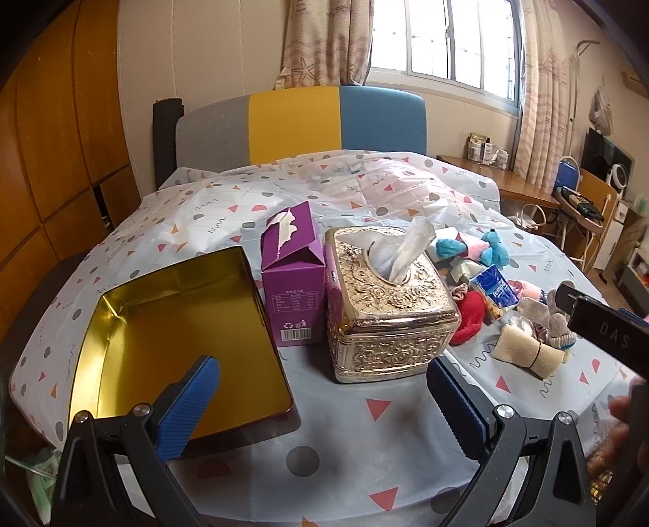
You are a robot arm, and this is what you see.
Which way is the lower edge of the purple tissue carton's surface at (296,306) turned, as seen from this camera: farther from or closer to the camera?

farther

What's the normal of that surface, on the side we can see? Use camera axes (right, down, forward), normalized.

[0.18, 0.57, -0.80]

